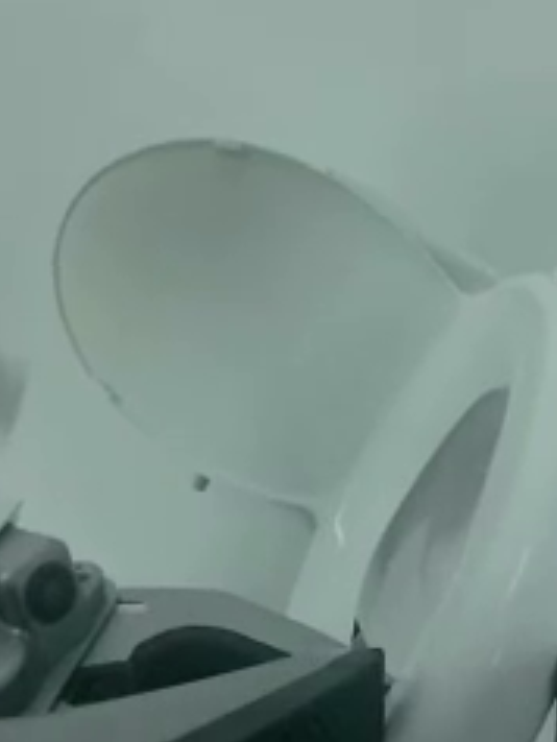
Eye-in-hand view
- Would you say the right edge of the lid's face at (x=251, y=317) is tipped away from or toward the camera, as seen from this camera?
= toward
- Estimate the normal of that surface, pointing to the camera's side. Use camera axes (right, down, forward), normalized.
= x=-0.15, y=0.23, z=-0.96
